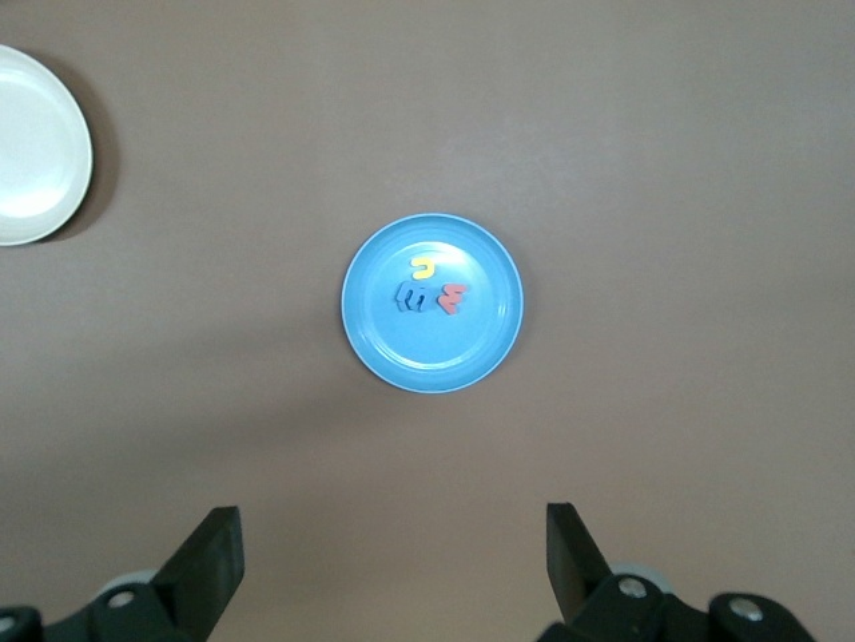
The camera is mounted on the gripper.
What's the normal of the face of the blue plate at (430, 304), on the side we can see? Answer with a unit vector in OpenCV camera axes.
(0.03, 0.13, -0.99)
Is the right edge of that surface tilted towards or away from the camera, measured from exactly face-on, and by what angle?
2 degrees away from the camera
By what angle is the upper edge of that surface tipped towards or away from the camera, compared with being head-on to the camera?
5 degrees towards the camera
